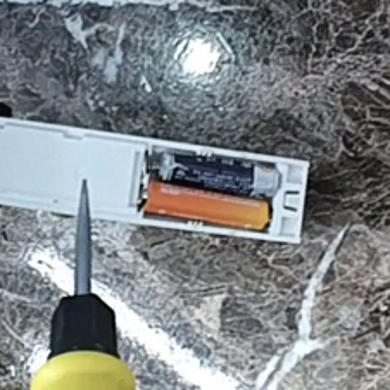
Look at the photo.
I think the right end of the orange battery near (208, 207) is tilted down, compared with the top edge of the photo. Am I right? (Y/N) Y
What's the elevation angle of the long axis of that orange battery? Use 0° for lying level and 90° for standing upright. 35°.
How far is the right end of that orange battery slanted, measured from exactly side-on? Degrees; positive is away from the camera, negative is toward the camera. 16
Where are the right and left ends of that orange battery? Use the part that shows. (270, 218) and (146, 197)
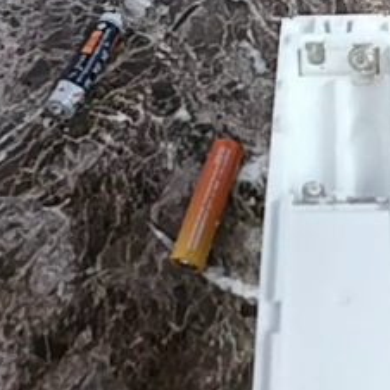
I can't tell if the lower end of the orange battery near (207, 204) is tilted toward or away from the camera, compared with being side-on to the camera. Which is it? Toward.
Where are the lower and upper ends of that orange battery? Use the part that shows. (185, 267) and (231, 140)
